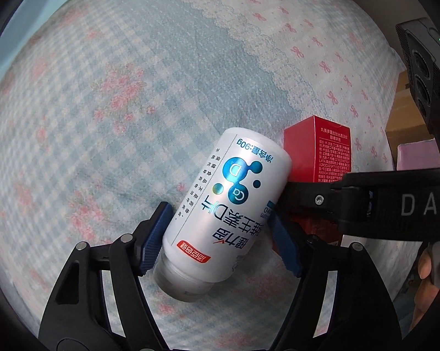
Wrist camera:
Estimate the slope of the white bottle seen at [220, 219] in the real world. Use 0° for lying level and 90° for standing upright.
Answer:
3 degrees
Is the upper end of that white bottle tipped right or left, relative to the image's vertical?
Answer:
right
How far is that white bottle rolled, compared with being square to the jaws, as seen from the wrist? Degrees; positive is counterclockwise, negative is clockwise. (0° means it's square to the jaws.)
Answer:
-29
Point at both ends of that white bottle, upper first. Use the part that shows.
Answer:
[263, 135] and [172, 298]
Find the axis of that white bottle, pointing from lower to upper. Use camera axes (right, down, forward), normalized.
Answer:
x=0.47, y=-0.88, z=0.01
